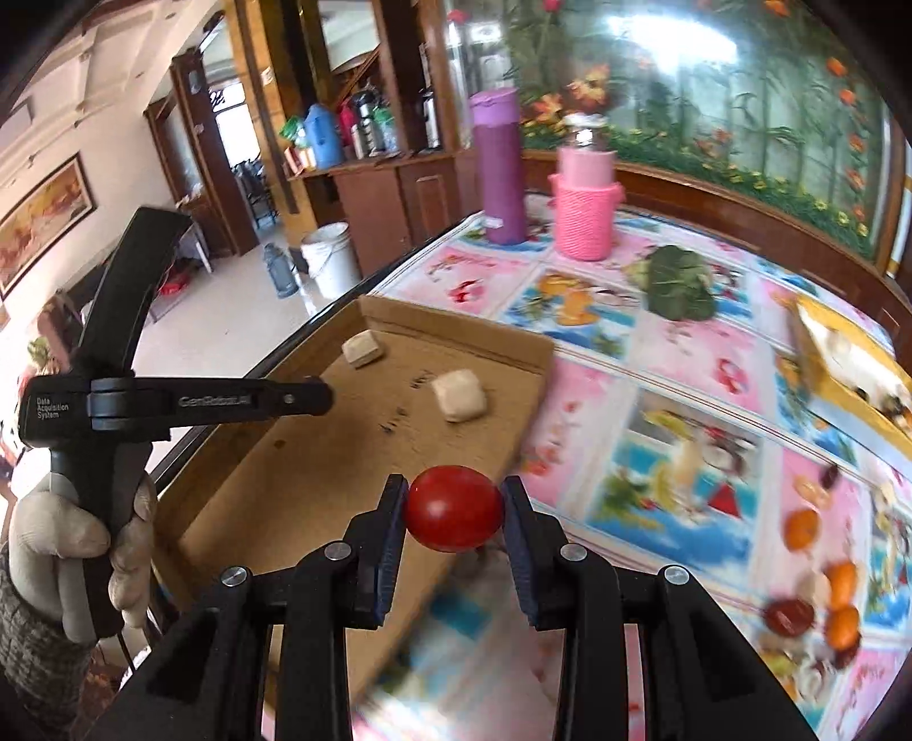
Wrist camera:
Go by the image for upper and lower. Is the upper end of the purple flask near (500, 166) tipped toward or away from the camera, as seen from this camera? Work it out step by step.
Ends: upper (490, 89); lower (507, 244)
Axis, lower to upper (right, down, forward): [-0.14, -0.72, -0.68]
Result: Toward
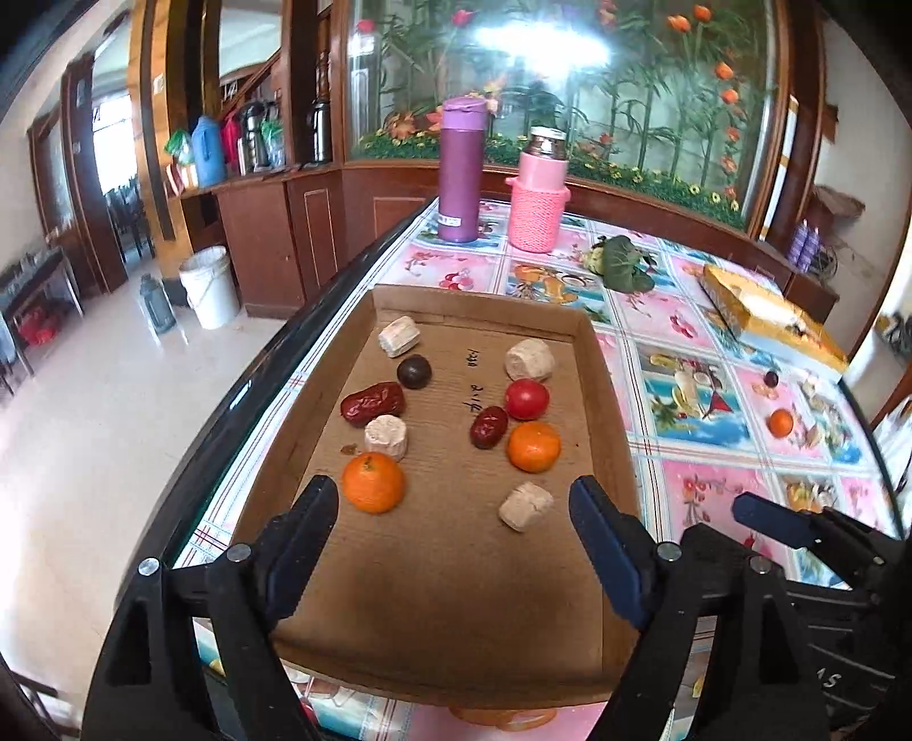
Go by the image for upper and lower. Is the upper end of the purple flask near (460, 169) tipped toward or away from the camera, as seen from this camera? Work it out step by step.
Ends: upper (465, 96); lower (456, 242)
Axis, lower to upper (right, down, forward): [0.06, -0.75, -0.66]
Result: Toward
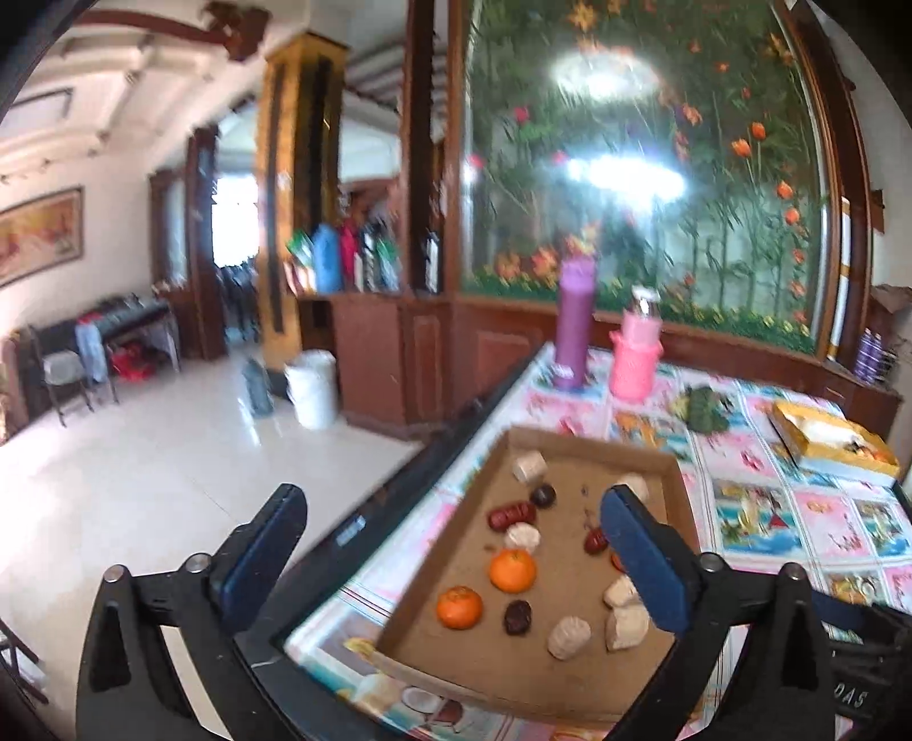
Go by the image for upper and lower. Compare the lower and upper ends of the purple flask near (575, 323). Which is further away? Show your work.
Ends: lower (567, 390); upper (579, 255)
Axis, upper to lower (right, down, forward): [0.00, 0.94, 0.35]
Result: Lower
